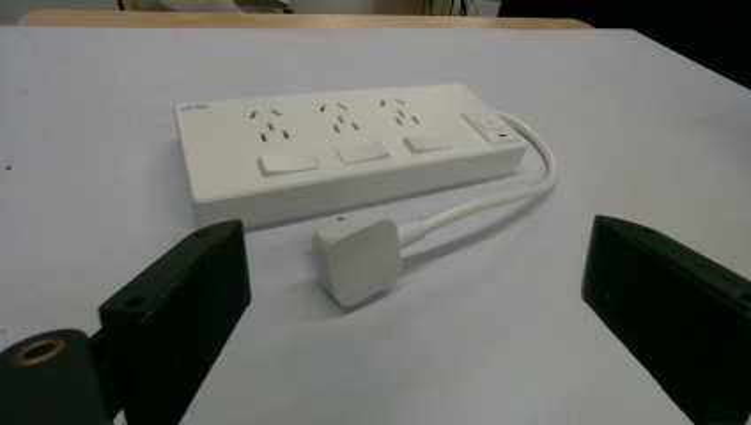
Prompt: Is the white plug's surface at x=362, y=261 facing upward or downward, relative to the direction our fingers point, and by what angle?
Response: Down by 2°.

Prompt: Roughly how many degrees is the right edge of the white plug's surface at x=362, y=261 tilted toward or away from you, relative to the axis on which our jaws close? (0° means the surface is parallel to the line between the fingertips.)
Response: Away by 32°.

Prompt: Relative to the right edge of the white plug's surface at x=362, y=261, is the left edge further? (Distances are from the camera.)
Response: No.

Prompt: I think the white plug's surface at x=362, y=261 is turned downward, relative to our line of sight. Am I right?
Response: Yes.

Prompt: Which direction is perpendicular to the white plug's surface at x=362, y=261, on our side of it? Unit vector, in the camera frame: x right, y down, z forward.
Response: x=0.52, y=0.29, z=-0.80

